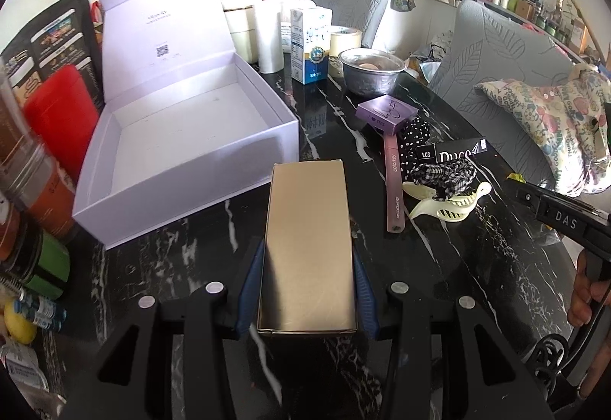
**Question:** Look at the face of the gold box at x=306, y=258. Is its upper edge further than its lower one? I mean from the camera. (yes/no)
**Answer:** Yes

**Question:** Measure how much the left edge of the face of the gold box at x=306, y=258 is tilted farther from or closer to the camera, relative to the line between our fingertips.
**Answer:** 6 degrees farther

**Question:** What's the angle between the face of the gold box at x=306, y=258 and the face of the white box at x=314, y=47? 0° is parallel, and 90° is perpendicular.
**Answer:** 90 degrees

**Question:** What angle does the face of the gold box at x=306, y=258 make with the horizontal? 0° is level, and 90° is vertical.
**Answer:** 6 degrees

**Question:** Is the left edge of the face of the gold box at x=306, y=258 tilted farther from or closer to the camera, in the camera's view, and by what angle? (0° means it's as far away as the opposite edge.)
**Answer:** 5 degrees farther

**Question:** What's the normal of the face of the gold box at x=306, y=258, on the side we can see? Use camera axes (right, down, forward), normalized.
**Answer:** x=-0.09, y=-0.50, z=-0.86

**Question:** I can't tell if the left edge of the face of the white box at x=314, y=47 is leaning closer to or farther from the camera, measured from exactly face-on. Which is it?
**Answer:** Closer

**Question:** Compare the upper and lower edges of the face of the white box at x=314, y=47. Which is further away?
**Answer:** Lower

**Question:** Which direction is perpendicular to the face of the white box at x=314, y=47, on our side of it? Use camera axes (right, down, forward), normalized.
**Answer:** x=0.53, y=0.71, z=-0.46

